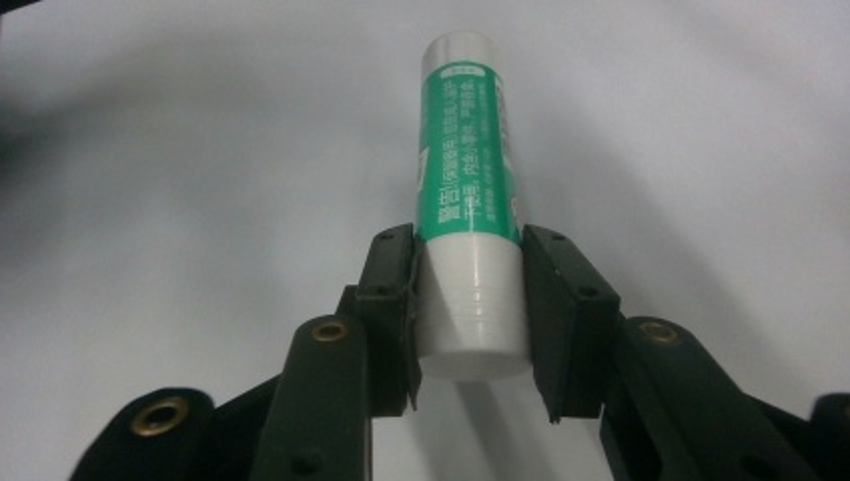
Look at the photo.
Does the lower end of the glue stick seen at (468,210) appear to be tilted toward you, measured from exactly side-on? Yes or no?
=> Yes.
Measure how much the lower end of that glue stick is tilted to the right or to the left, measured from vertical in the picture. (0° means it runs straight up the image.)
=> To the right by 2°.
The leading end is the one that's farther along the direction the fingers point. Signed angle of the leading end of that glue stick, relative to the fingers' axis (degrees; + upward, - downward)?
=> 43
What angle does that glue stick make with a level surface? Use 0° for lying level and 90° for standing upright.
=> 0°.
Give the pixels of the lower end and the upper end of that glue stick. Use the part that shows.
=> (475,379) and (460,32)
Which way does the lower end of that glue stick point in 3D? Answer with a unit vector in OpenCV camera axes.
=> x=-0.01, y=0.87, z=-0.49
